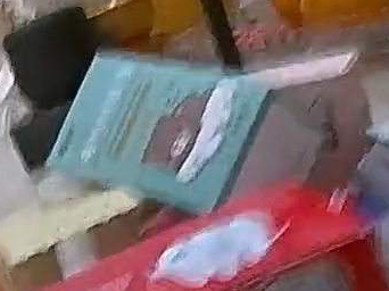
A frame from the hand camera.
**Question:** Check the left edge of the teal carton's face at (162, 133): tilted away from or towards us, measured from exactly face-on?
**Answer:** Away from us

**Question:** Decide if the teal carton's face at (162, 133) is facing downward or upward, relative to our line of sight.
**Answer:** Upward

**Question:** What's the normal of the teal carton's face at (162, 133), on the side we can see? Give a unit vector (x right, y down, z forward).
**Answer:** (-0.58, -0.34, -0.74)

